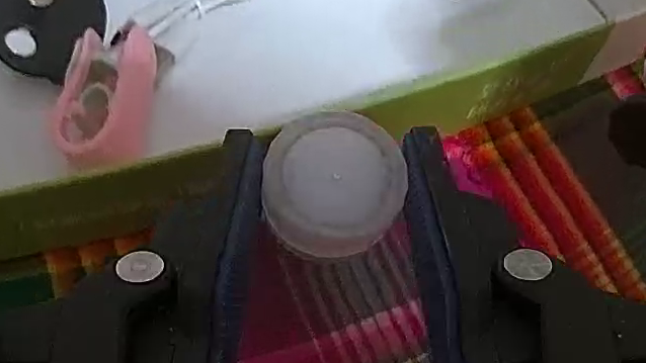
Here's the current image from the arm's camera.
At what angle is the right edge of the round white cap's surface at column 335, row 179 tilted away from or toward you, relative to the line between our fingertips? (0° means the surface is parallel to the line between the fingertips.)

4 degrees away from me

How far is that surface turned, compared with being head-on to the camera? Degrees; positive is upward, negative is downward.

24

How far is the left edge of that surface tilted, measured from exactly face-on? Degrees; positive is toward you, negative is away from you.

5

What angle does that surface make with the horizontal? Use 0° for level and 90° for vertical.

4 degrees

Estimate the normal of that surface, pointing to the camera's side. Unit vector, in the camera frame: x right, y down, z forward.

[0.07, -0.40, -0.91]

